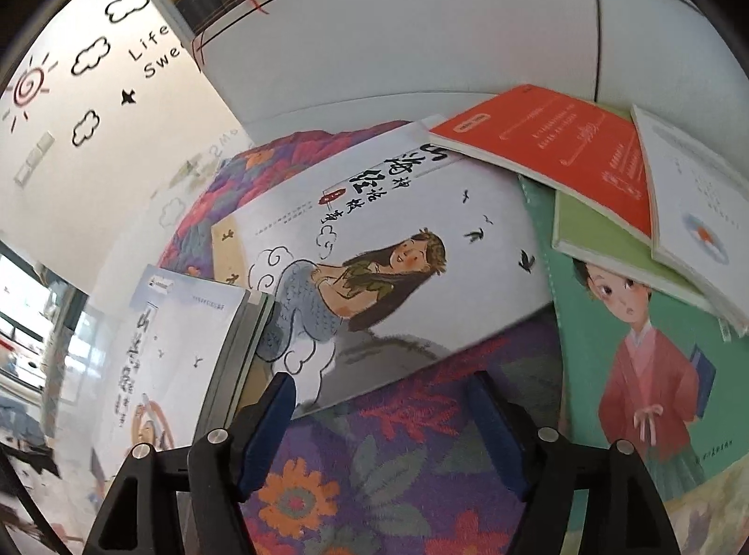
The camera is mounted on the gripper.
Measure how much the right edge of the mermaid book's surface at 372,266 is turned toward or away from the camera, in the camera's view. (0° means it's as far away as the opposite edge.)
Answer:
22 degrees toward.
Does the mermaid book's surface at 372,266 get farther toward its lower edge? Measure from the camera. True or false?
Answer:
False.
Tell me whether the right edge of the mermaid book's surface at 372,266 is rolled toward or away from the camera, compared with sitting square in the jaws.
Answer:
Toward.
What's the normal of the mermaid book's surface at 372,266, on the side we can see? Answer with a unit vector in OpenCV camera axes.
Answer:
(-0.31, -0.46, -0.83)
